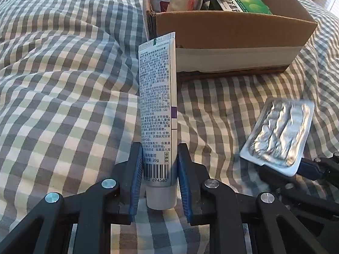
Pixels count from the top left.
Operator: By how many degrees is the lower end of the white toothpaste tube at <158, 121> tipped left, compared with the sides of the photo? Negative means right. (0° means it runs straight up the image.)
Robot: -1
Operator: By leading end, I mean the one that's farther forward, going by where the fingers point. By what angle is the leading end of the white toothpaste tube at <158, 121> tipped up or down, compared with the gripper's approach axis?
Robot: Up by 64 deg.
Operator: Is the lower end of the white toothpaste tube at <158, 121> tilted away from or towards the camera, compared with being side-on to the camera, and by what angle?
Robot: Towards by 5 deg.
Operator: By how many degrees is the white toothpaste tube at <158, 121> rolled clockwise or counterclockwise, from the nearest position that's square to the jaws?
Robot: Counterclockwise by 1 deg.
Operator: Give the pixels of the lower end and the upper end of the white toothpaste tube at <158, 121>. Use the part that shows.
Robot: <160, 210> and <157, 32>
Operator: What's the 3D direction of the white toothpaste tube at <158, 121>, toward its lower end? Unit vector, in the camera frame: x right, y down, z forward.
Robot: (0.02, 1.00, -0.04)
